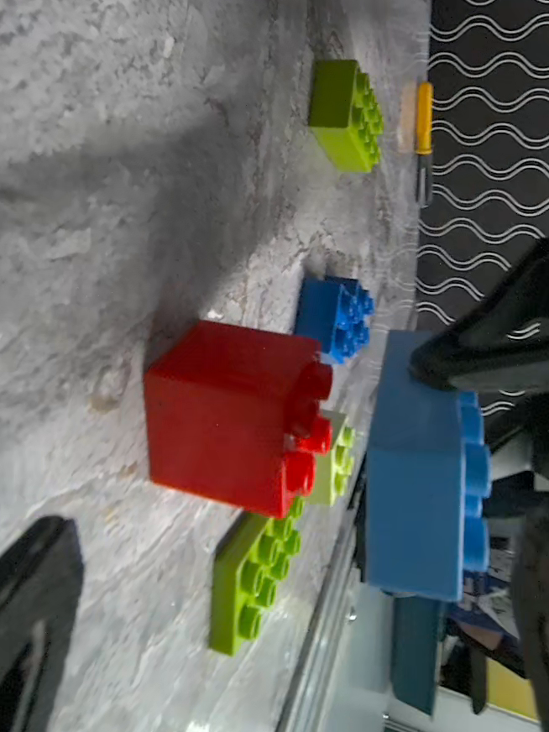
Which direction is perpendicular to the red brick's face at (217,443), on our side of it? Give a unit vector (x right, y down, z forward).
(-0.29, 0.44, -0.85)
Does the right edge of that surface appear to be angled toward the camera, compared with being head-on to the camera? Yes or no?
yes
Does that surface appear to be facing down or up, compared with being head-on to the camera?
down
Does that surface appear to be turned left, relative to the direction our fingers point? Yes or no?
yes
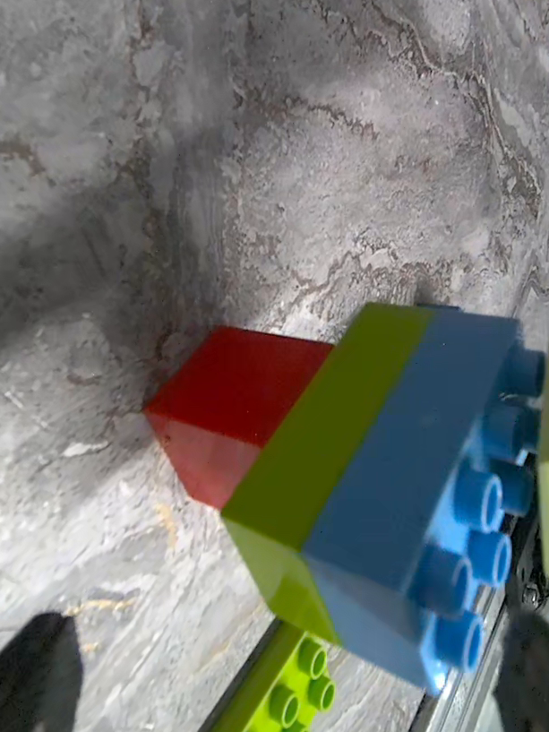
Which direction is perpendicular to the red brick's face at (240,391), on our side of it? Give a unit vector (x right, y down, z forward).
(-0.29, -0.72, -0.63)
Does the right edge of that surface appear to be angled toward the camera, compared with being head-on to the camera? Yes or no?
yes
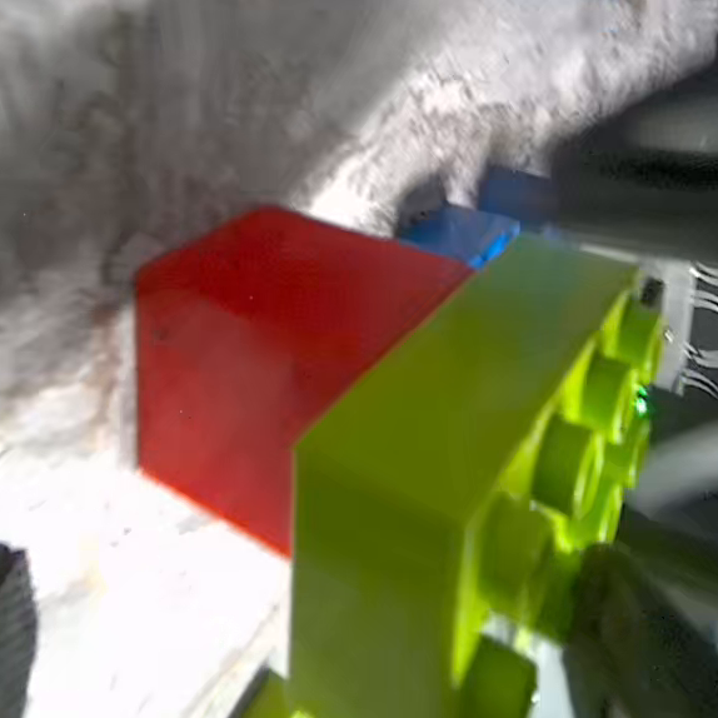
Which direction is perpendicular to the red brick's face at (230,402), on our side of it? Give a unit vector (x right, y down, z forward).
(-0.47, 0.42, -0.78)
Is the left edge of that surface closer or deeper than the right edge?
deeper
